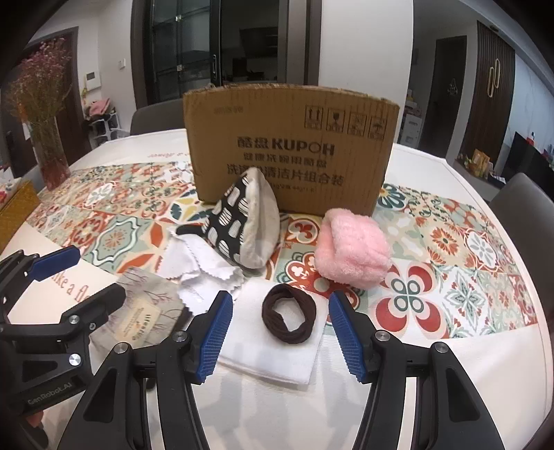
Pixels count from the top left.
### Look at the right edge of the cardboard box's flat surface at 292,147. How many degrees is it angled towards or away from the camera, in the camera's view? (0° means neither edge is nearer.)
towards by 8°

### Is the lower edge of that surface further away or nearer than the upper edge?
further away

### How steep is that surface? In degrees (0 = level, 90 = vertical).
90°

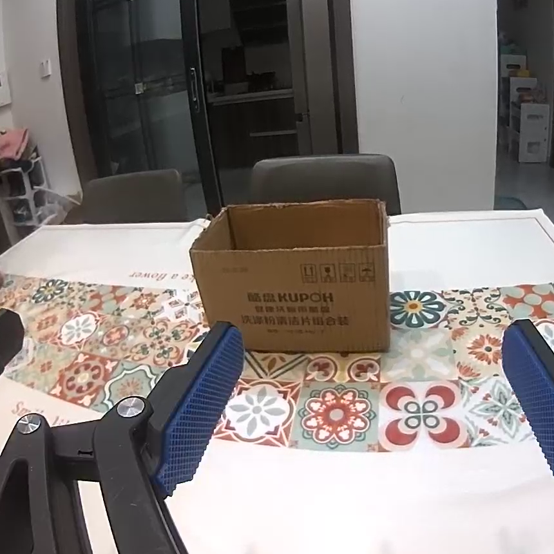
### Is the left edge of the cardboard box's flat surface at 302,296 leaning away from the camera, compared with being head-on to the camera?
yes

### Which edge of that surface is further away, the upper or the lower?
lower

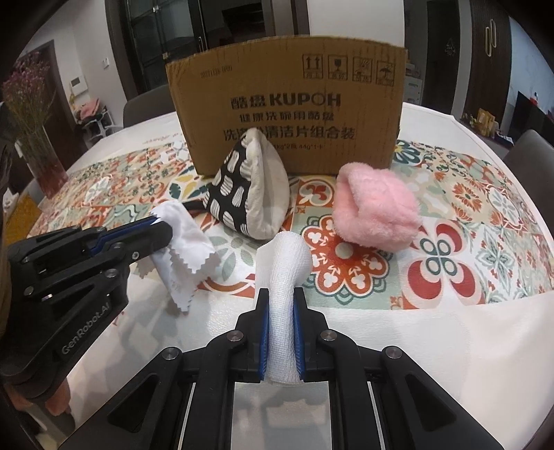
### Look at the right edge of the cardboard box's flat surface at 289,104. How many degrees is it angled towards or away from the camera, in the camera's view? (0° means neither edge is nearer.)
towards by 6°

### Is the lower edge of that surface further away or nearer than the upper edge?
further away

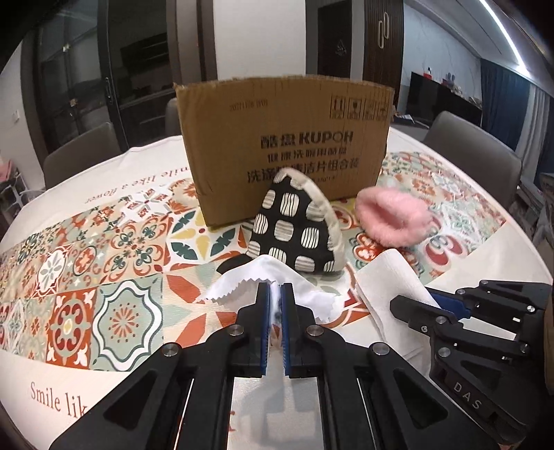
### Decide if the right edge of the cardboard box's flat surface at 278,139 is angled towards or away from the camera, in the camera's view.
away

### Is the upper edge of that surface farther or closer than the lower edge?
closer

